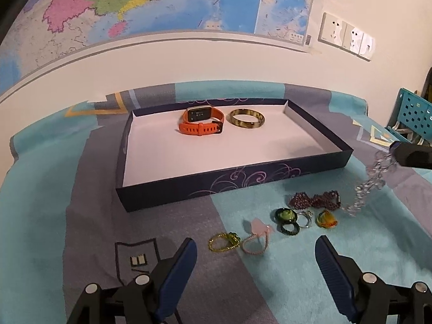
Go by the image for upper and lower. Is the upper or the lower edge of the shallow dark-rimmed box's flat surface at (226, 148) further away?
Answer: the upper edge
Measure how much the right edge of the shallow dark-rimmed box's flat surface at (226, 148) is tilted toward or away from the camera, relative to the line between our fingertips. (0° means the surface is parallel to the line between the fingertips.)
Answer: 9 deg away from the camera
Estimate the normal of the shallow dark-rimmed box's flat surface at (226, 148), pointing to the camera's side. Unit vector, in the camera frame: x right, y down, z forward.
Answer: [0.04, -0.78, -0.62]
